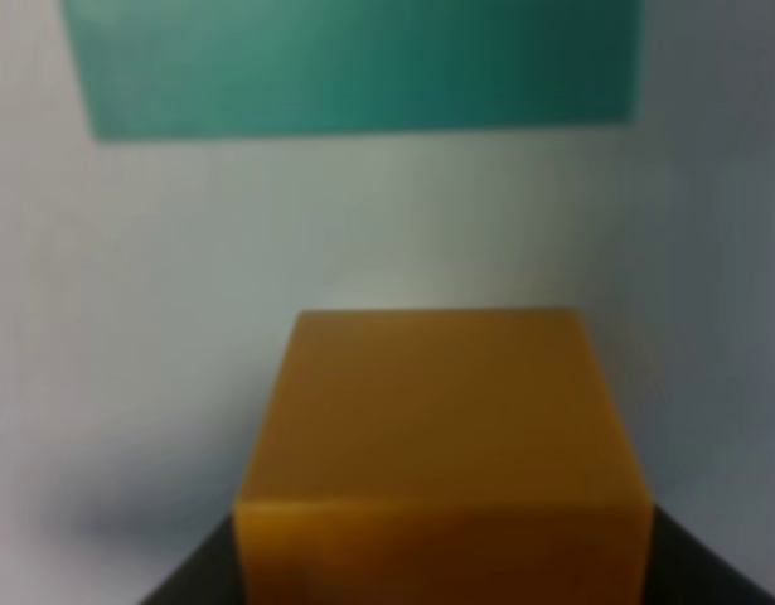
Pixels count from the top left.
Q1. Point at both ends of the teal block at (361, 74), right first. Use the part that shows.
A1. (639, 64) and (74, 82)

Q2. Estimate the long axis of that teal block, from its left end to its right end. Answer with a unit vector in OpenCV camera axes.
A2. [1.00, -0.04, -0.01]

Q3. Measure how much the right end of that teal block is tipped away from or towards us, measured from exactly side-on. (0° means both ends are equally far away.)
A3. towards by 2 degrees

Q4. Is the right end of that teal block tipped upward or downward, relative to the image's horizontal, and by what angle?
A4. up by 2 degrees

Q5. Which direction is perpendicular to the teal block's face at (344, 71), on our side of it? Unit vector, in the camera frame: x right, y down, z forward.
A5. [0.01, 0.41, -0.91]

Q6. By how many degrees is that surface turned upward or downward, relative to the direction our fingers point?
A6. down by 2 degrees

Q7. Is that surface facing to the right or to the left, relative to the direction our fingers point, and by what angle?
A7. right by 1 degree

